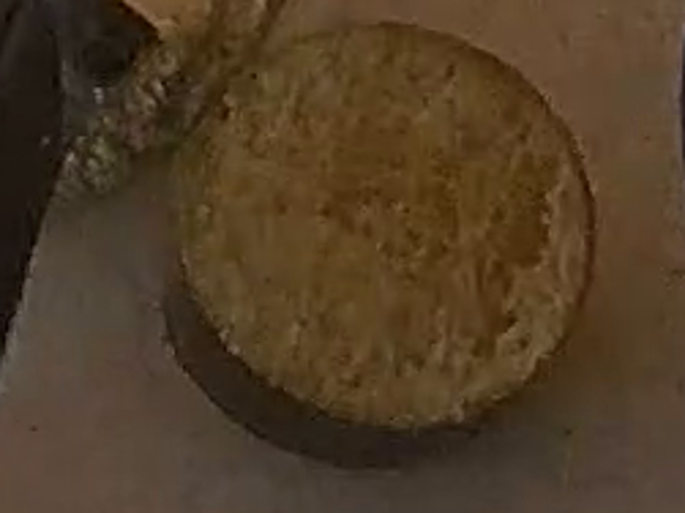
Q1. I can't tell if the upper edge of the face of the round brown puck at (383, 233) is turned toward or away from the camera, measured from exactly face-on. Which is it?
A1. Away from the camera.

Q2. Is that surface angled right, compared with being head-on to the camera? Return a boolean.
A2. True

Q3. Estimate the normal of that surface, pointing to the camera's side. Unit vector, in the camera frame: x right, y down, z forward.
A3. x=0.13, y=-0.22, z=-0.97

